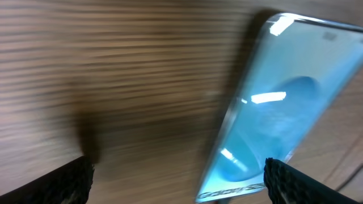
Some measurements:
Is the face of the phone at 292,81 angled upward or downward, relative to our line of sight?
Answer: Down
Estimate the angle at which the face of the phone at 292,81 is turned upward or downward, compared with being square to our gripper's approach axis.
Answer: Down by 12 degrees
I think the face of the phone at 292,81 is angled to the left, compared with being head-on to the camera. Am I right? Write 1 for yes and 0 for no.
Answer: 0
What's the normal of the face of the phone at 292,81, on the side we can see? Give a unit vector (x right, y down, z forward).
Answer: x=0.23, y=0.60, z=-0.76
